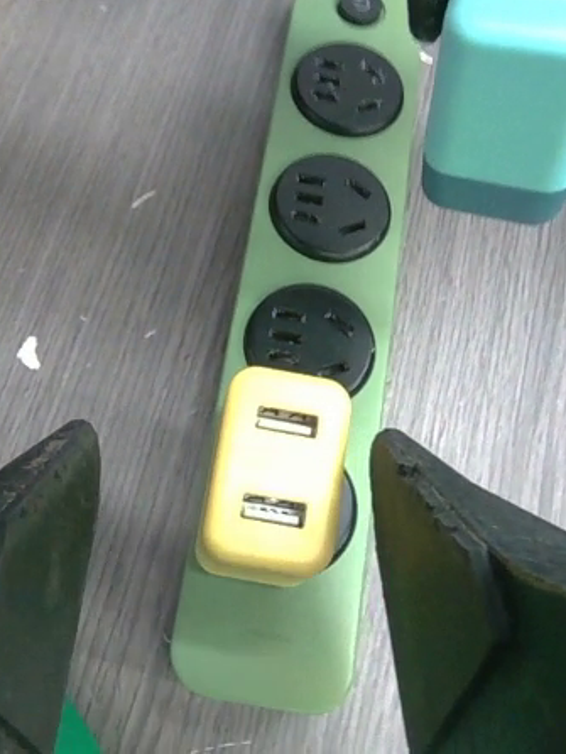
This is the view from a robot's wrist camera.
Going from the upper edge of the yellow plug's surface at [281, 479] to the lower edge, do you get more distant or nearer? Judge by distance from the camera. nearer
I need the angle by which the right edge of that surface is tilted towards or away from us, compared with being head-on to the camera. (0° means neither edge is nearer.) 7 degrees away from us
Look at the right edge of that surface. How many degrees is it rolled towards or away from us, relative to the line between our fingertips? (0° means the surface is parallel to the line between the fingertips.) 4 degrees away from us
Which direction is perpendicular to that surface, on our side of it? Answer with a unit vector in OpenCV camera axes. x=0.12, y=-0.30, z=-0.94
